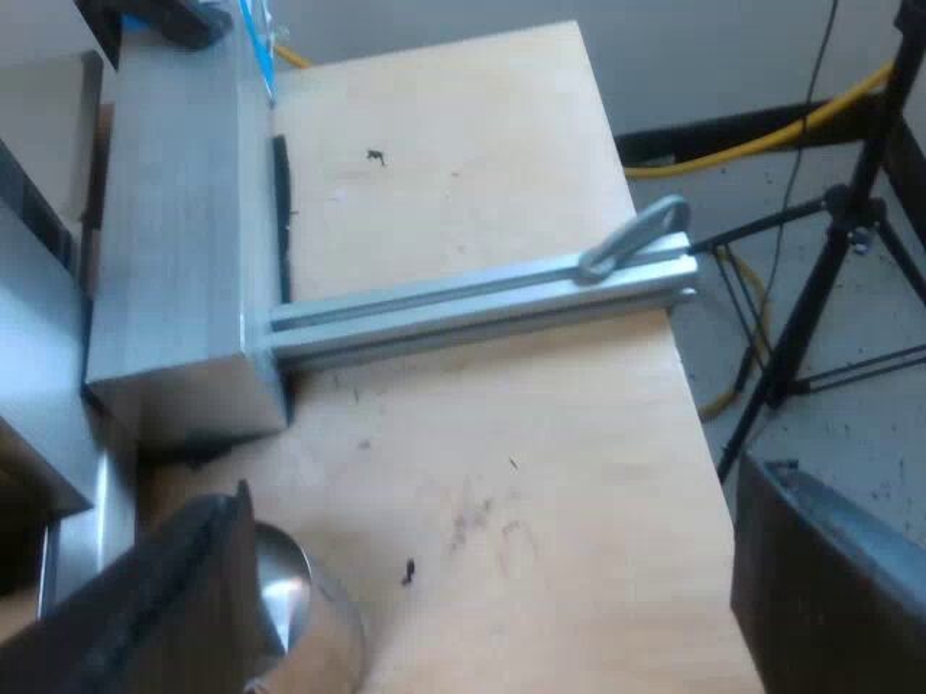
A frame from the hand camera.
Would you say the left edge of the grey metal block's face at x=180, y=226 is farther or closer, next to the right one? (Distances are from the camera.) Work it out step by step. Normal (right, down, forward): (-0.11, -0.57, -0.82)
Result: farther
